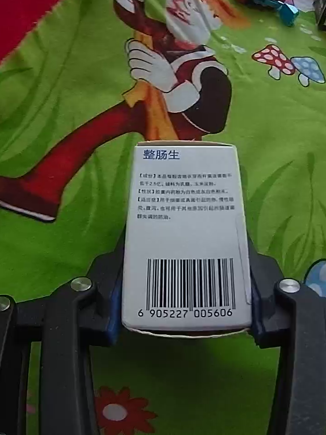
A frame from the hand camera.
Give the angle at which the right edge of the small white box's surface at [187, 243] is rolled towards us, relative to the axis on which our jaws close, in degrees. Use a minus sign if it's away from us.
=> 0
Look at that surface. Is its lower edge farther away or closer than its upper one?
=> Closer
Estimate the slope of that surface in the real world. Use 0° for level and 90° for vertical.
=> 3 degrees
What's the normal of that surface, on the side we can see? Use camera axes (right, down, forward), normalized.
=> [-0.05, -0.35, -0.94]
